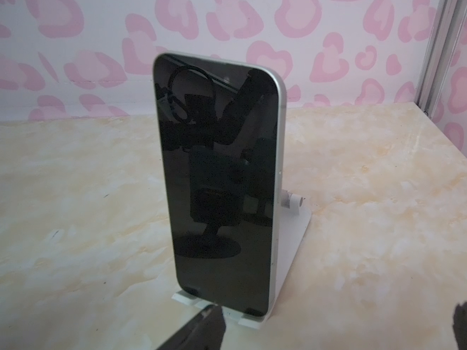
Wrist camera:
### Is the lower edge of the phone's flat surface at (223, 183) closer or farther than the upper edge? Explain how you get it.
Normal (right, down, forward): [-0.55, 0.32, -0.77]
Result: Farther

